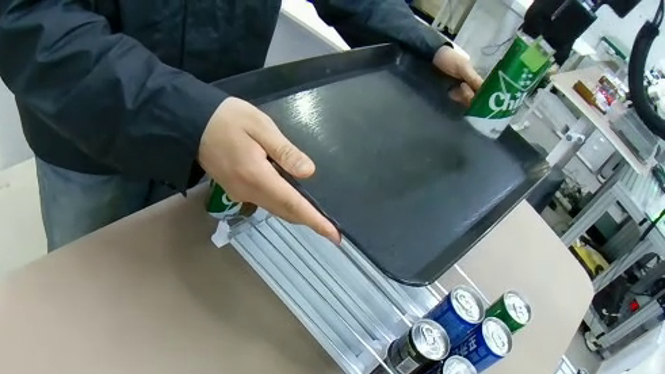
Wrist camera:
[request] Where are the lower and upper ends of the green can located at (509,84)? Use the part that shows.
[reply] (476,128) and (540,40)
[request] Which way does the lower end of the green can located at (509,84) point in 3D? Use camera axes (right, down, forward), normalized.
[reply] (-0.30, 0.58, 0.75)
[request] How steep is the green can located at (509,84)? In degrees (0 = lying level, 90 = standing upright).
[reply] 80°
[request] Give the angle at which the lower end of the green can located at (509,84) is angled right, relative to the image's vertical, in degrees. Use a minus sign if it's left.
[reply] -36
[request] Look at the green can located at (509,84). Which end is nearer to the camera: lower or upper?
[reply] upper
